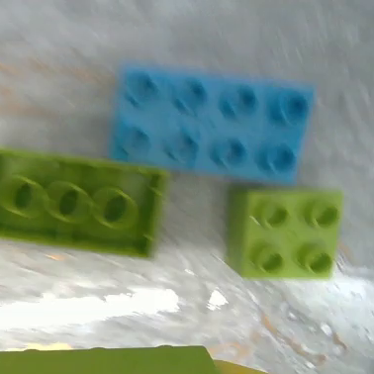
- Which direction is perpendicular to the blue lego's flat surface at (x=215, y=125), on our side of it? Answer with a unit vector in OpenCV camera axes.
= (0.22, 0.10, -0.97)
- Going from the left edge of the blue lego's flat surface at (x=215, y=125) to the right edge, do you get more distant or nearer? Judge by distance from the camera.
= More distant
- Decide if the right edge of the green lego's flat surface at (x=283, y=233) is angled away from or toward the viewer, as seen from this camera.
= Away from the viewer
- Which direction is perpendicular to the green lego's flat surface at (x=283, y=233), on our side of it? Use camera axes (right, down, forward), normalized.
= (0.15, 0.06, -0.99)
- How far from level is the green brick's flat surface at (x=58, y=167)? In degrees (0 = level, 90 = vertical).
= 3 degrees
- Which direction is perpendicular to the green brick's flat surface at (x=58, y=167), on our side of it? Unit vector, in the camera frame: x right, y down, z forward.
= (0.21, 0.13, -0.97)
